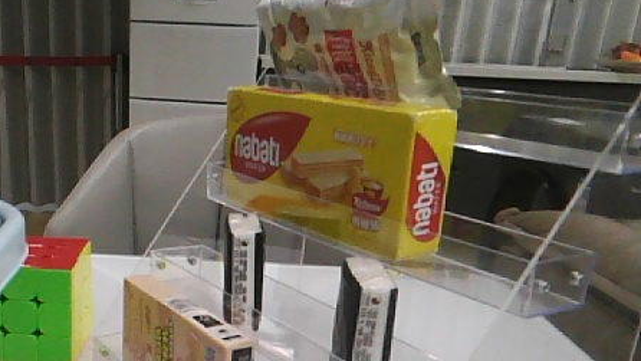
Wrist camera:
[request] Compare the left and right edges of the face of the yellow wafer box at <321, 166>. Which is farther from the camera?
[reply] left
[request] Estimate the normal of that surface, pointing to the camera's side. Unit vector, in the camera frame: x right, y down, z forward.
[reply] [-0.75, 0.09, -0.66]
